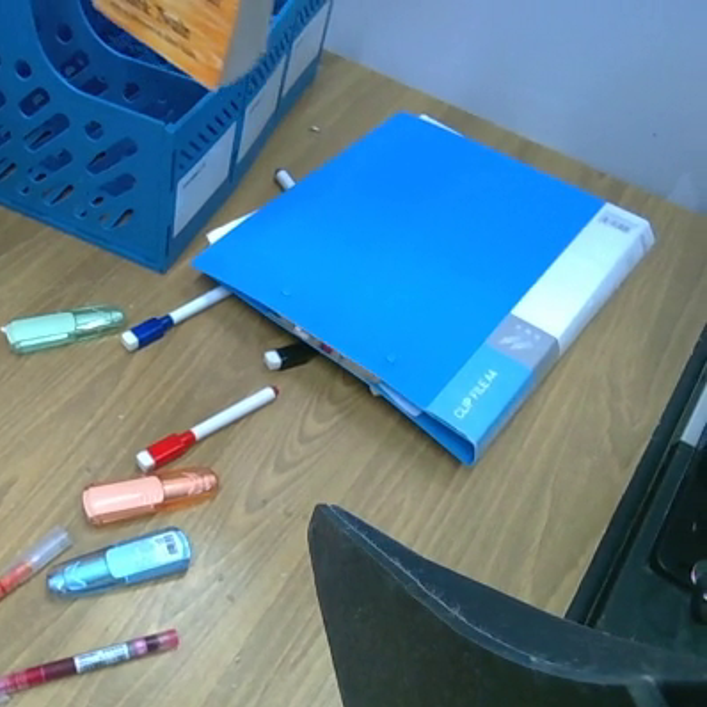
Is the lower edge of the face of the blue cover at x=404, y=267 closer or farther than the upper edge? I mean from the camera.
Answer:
closer
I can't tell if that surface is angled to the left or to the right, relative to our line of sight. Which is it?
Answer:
right
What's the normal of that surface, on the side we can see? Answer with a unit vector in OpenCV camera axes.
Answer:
[0.28, -0.64, -0.72]
